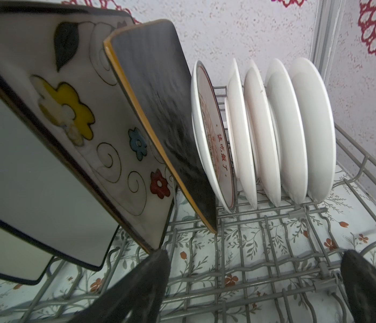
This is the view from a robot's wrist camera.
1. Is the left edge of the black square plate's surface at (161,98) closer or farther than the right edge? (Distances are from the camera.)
closer
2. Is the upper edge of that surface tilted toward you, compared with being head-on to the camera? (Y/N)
N
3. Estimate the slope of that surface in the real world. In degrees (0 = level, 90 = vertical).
79 degrees
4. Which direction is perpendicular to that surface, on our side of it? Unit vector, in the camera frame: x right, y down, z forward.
(0.92, -0.24, -0.31)
